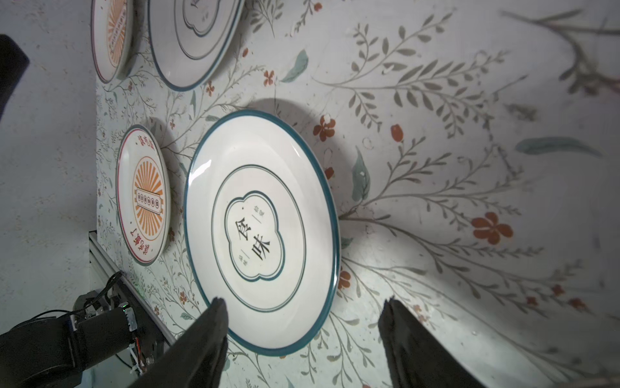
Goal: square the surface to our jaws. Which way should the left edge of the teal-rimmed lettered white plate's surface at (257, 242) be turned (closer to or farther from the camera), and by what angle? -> Turn it 36 deg closer to the camera.
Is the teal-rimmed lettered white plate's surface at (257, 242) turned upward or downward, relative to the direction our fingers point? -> Upward.
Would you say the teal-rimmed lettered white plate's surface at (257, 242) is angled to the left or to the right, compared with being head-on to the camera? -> To the left.
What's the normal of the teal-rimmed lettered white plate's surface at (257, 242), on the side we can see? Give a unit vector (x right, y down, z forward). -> [-0.57, 0.05, -0.82]
